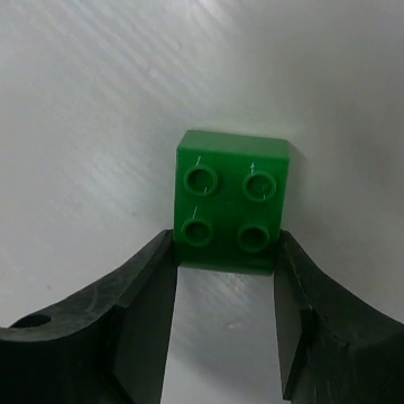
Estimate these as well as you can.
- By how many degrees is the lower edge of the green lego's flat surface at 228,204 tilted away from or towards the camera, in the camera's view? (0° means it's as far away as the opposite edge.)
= Away by 25 deg
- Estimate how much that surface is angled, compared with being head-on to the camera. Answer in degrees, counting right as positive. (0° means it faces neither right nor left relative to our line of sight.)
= -5
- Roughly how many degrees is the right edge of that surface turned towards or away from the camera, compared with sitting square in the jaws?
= Towards by 2 deg
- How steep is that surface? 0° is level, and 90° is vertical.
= 2 deg
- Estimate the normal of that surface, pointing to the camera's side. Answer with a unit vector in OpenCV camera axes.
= [-0.13, 0.42, -0.90]
